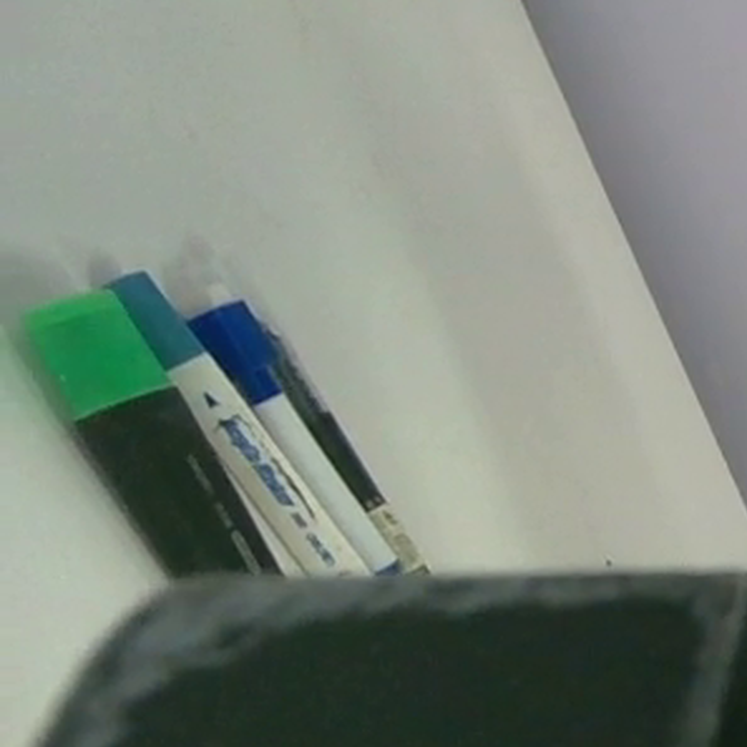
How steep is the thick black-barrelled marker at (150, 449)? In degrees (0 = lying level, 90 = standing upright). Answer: 4°
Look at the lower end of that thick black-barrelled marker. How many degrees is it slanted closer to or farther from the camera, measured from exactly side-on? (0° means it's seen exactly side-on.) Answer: Closer by 3°
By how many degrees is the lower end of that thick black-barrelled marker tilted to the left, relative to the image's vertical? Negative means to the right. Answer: -30
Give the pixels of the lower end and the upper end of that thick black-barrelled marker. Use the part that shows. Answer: (231, 593) and (65, 298)
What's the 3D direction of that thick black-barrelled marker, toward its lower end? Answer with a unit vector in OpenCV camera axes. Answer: [0.42, 0.91, -0.04]
